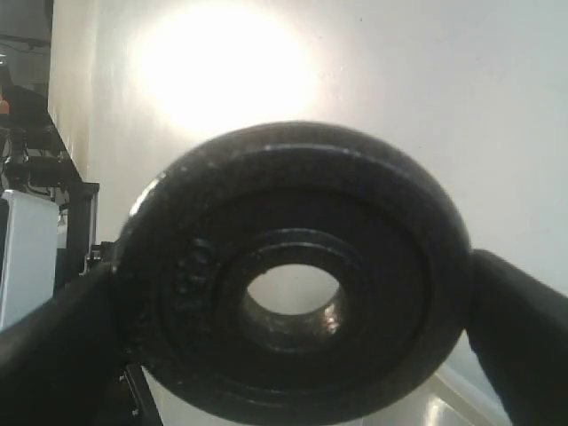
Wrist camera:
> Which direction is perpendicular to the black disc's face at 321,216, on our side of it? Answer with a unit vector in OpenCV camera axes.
[0.03, 0.35, -0.94]
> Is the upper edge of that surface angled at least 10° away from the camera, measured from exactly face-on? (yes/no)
No.
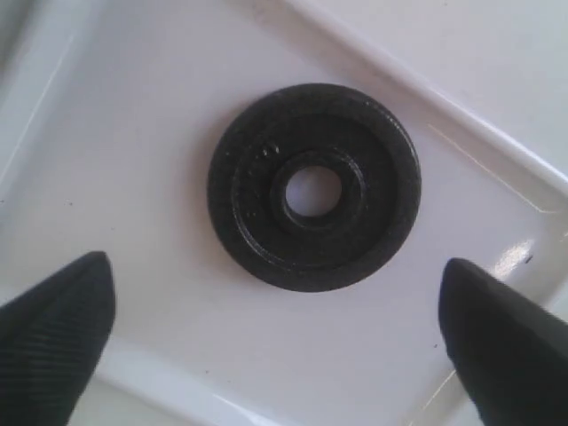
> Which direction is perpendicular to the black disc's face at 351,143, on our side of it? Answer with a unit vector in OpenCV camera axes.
[0.04, 0.25, -0.97]
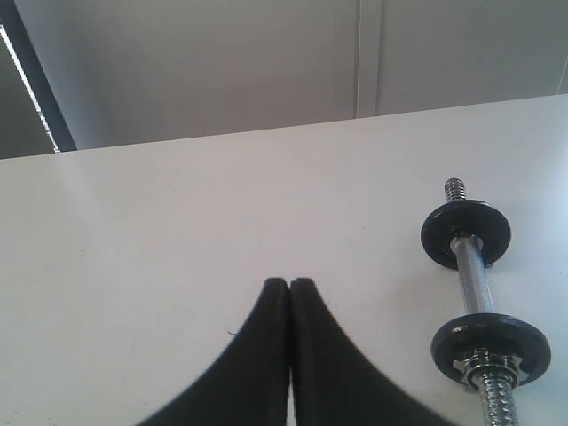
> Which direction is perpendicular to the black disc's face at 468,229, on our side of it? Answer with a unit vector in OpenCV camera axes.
[-0.22, 0.51, -0.83]
